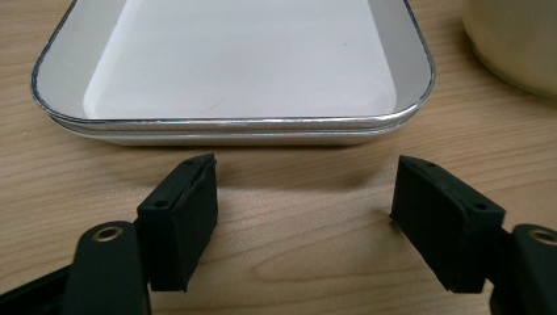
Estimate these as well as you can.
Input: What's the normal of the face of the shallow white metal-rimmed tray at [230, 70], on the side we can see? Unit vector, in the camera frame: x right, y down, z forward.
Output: [0.01, -0.49, -0.87]
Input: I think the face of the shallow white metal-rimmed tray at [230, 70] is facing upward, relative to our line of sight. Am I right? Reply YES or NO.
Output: YES
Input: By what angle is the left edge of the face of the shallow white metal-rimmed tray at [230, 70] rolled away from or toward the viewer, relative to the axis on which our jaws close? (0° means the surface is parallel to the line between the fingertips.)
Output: 1° toward the viewer
